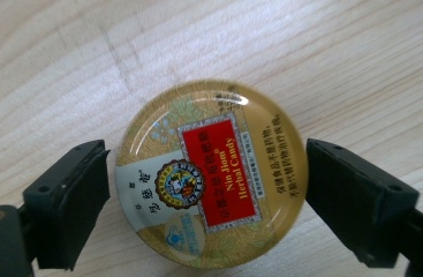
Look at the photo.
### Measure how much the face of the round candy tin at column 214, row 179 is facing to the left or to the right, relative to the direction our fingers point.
2 degrees left

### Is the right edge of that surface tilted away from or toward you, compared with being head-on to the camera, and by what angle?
7 degrees away

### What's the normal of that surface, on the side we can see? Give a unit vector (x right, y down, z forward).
(0.10, 0.06, -0.99)

